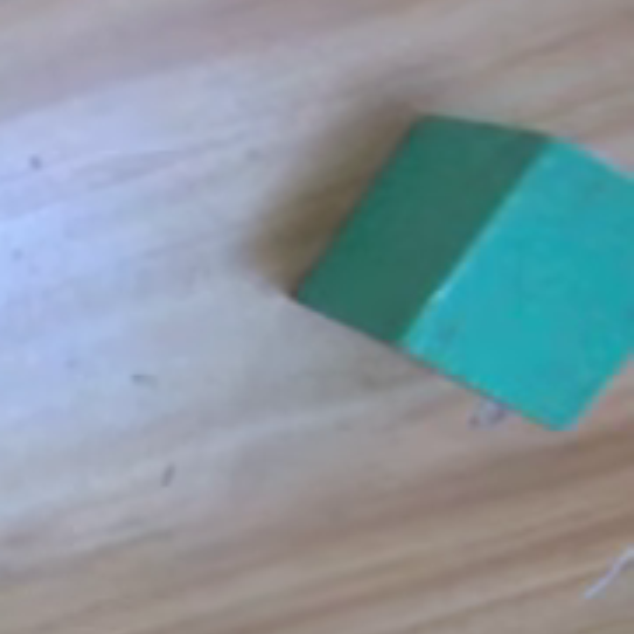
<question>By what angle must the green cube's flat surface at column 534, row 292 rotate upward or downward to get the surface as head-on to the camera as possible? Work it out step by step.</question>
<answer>Normal (right, down, forward): x=0.43, y=0.24, z=-0.87
Result: turn it up by 16°</answer>
